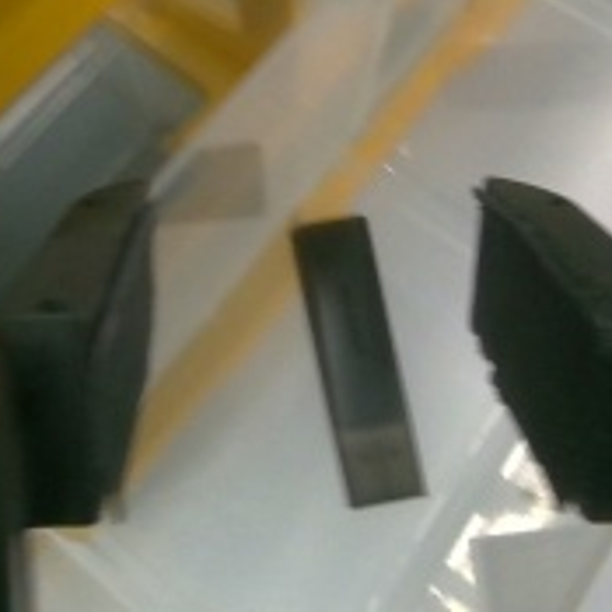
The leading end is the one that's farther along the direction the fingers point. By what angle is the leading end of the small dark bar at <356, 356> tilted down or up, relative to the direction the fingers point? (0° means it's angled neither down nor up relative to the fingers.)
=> Up by 52°.
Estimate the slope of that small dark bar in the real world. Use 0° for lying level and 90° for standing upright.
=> 3°.
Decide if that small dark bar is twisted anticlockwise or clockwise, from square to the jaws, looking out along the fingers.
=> Anticlockwise.
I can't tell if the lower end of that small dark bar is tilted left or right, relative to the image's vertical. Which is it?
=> Right.
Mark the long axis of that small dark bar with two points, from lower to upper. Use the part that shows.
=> <390, 502> and <326, 220>
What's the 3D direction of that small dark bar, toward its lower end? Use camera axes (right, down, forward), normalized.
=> x=0.20, y=0.96, z=-0.19
